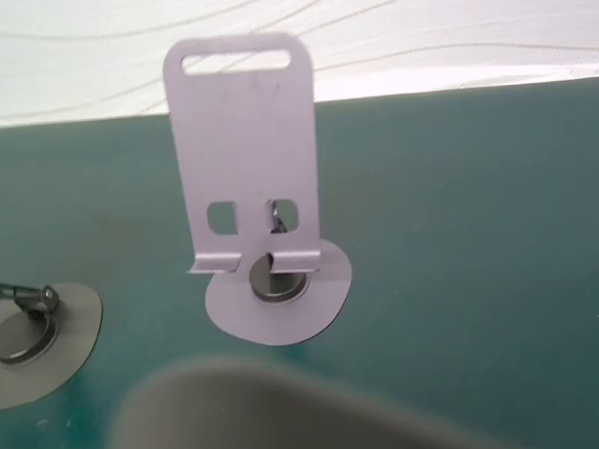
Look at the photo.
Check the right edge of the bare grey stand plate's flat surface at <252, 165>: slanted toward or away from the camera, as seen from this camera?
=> Toward the camera
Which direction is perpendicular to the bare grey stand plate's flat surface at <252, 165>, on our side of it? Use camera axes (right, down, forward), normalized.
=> x=-0.11, y=0.24, z=-0.96
